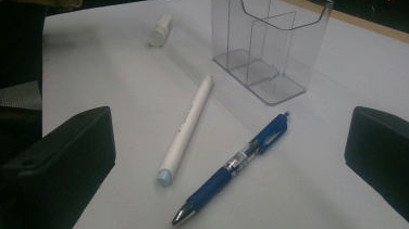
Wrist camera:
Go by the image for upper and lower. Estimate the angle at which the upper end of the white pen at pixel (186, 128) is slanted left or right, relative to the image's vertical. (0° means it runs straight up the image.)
right by 24°

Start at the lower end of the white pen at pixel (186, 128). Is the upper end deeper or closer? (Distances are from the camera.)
deeper

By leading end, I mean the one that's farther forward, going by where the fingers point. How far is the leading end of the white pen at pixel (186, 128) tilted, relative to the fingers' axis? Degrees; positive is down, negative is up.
-21

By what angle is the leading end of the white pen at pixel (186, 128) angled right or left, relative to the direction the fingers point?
right by 16°

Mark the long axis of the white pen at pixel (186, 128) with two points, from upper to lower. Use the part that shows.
(210, 75) and (161, 185)

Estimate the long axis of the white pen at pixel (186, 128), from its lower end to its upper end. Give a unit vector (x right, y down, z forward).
[0.26, -0.65, 0.72]

